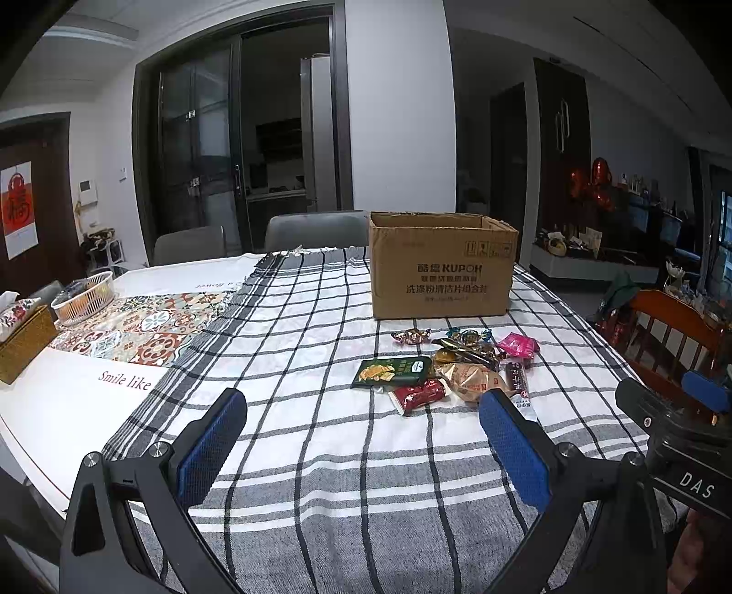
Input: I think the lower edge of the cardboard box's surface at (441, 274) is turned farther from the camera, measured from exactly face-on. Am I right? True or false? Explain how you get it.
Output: Normal (right, down, forward): x=0.00, y=0.46, z=-0.89
Result: true
